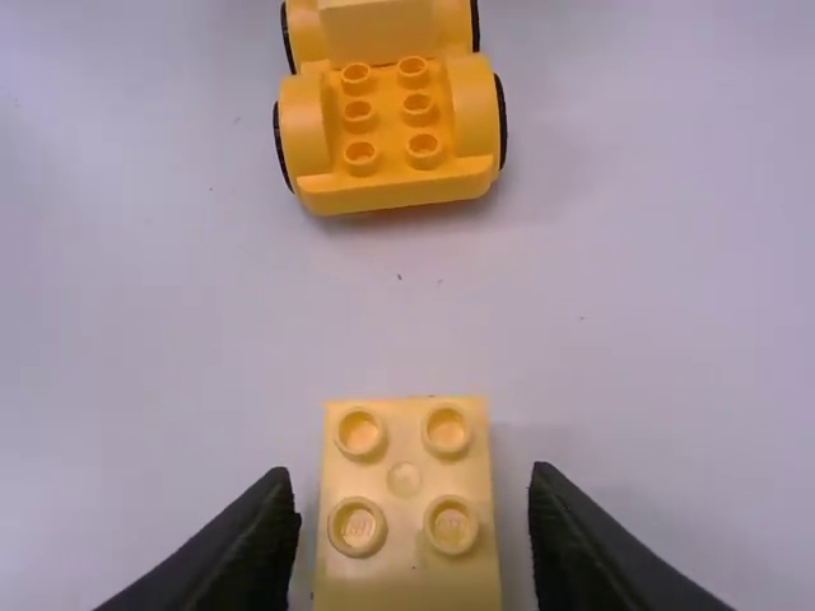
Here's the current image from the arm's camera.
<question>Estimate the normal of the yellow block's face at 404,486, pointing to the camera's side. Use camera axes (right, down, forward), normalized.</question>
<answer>(-0.09, -0.49, -0.87)</answer>
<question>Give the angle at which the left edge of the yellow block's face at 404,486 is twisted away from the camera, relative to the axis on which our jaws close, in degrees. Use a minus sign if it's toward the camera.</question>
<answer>4</answer>
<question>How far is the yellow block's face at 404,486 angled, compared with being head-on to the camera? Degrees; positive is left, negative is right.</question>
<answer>5</answer>
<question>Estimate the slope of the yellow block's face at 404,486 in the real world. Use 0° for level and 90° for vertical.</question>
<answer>1°</answer>
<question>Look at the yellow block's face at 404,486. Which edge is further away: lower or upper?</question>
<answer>upper</answer>
